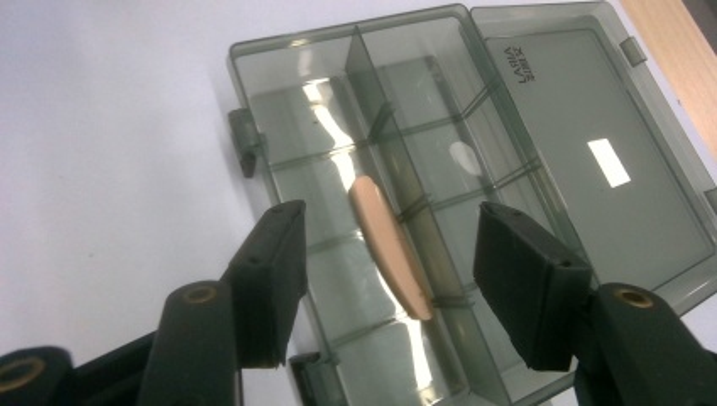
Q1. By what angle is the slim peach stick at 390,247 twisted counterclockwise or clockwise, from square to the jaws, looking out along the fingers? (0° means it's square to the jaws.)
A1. 30° counterclockwise

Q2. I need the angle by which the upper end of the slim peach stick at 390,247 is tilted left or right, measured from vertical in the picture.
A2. 28° left

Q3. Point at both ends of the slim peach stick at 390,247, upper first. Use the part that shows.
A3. 354,178 and 428,319

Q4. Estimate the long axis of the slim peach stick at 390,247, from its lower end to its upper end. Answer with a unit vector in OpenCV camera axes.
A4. [-0.46, -0.88, 0.14]

